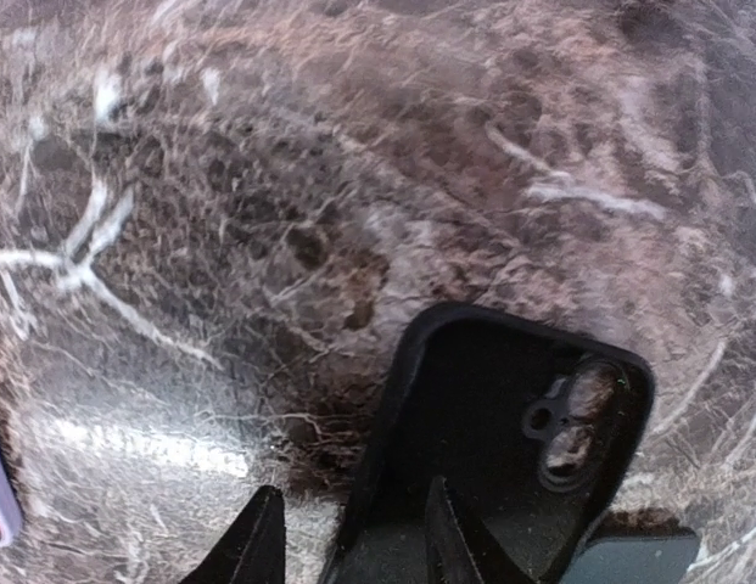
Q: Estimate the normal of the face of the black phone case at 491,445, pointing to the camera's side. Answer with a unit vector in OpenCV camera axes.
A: (0.09, 0.12, -0.99)
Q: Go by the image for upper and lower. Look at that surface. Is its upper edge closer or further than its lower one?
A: closer
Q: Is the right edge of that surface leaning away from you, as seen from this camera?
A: yep
